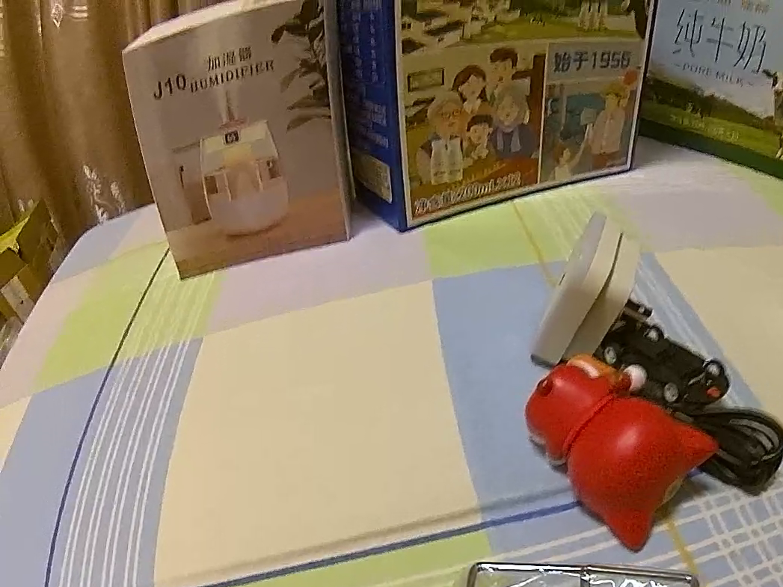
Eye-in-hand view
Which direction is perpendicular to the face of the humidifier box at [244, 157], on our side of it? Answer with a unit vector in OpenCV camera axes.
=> [0.06, 0.54, -0.84]
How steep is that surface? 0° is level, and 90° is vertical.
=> 90°
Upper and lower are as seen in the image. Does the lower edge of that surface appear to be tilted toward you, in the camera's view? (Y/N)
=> N
